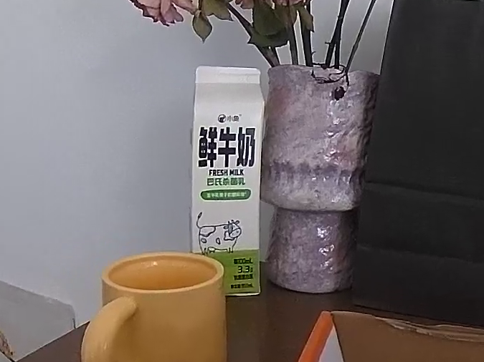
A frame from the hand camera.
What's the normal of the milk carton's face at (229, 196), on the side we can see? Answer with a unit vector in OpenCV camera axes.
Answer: x=0.14, y=0.12, z=-0.98
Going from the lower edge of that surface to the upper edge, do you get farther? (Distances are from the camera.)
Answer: no
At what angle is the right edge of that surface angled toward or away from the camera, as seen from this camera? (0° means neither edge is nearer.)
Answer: 7 degrees away from the camera
